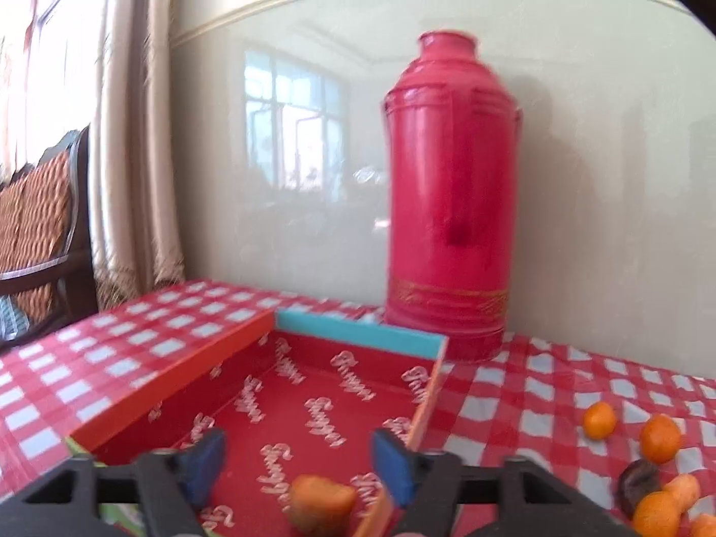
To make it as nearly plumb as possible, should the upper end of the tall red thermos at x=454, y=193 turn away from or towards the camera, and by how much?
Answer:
turn it 2 degrees away from the camera
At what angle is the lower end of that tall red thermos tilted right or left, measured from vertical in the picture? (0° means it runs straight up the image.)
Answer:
1 degree left
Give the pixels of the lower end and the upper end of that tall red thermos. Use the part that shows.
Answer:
x=440, y=358 and x=447, y=30
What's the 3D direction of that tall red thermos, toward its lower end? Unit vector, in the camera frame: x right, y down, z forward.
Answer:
(-0.01, 0.97, 0.26)
